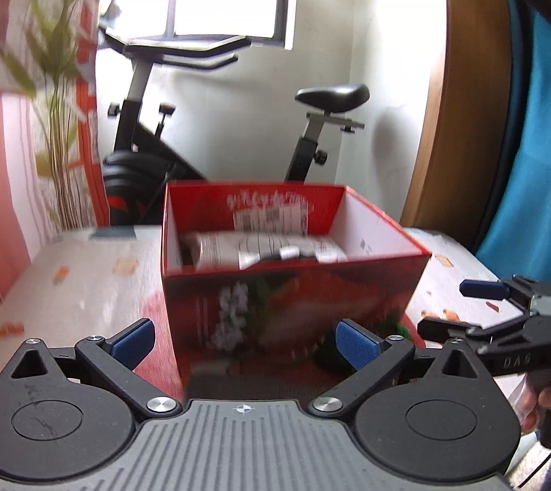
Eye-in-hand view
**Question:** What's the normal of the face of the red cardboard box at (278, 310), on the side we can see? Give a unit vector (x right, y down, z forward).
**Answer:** x=0.29, y=0.51, z=-0.81

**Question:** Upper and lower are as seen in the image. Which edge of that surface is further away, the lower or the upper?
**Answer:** lower

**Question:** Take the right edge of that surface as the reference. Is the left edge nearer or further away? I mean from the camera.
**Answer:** nearer

